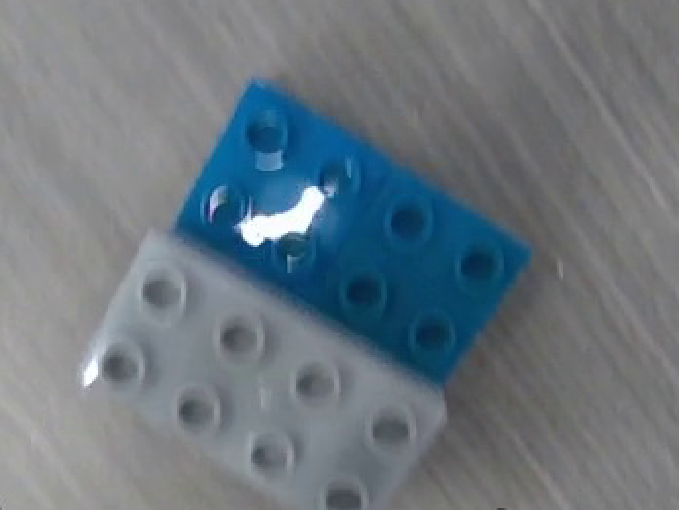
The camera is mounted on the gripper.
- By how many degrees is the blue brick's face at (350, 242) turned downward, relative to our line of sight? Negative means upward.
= 5
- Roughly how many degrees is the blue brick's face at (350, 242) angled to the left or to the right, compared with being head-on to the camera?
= 3° to the left
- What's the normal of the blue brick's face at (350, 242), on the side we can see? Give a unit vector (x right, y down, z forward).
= x=-0.07, y=0.10, z=-0.99
